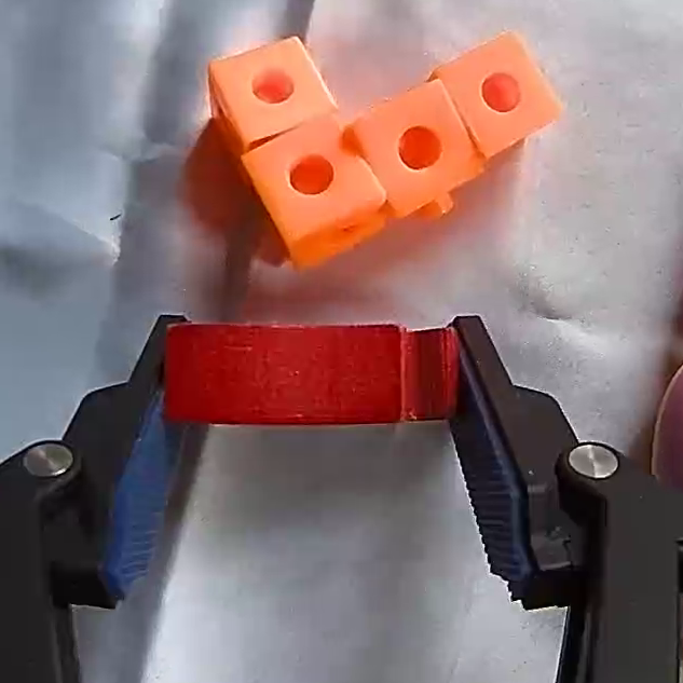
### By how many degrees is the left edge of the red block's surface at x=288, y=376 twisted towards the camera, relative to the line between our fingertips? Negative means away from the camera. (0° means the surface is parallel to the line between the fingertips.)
-2

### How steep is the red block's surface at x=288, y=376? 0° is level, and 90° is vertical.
4 degrees.

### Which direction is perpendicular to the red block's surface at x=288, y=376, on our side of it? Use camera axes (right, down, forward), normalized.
(0.01, -0.03, -1.00)

